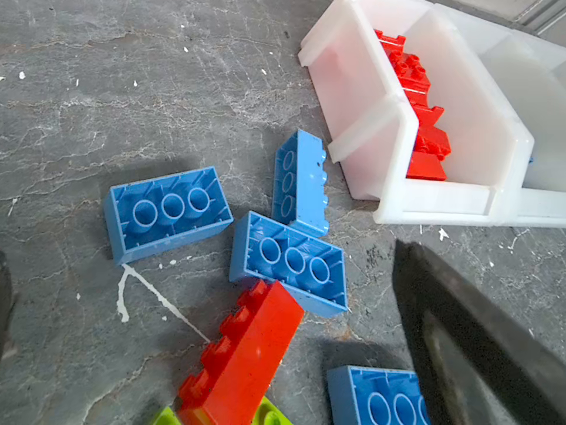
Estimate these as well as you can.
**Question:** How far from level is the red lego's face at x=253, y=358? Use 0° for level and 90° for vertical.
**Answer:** 0°

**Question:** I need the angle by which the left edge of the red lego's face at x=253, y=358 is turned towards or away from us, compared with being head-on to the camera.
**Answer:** Towards us by 28°

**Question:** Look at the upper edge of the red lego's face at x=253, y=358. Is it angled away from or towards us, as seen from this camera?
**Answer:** Away from us

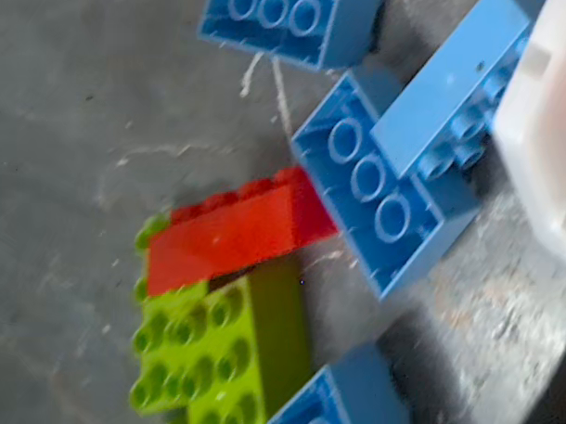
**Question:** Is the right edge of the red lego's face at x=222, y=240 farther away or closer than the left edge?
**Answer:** Closer

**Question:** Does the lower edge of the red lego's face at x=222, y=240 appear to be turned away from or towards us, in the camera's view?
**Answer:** Away from us

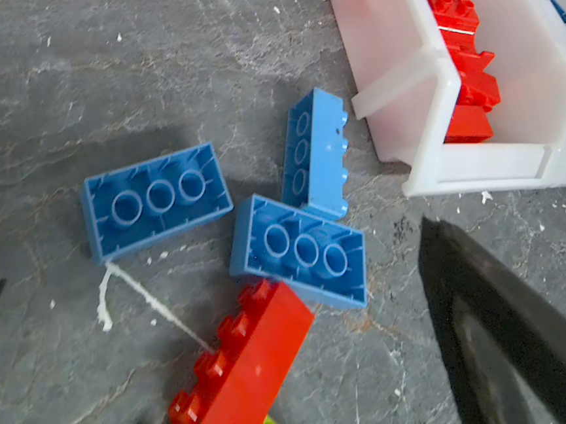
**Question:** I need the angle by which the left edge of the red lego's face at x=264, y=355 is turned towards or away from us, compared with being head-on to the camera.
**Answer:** Towards us by 27°

